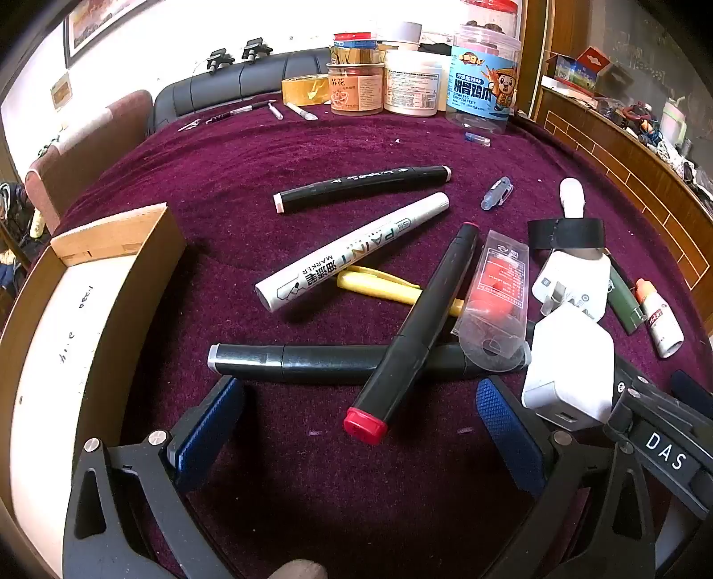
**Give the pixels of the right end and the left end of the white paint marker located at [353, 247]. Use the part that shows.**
[448, 198] and [260, 301]

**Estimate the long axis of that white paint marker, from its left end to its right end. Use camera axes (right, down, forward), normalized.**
(0.73, -0.48, 0.48)

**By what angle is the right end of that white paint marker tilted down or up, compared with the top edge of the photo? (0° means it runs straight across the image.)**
29° up

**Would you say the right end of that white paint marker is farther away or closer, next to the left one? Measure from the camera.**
Farther away

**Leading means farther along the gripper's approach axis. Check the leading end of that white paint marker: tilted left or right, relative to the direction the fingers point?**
Right

